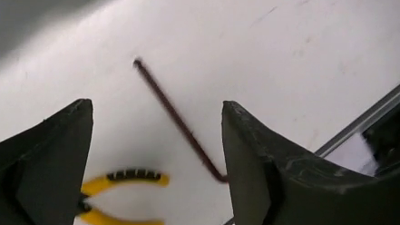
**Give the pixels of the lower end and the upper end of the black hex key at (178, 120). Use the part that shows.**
(223, 185) and (135, 59)

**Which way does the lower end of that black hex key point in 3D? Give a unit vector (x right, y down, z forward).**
[0.54, 0.79, 0.28]

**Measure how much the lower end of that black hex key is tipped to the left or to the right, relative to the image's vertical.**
35 deg right.

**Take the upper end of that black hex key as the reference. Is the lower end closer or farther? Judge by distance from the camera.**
Farther.

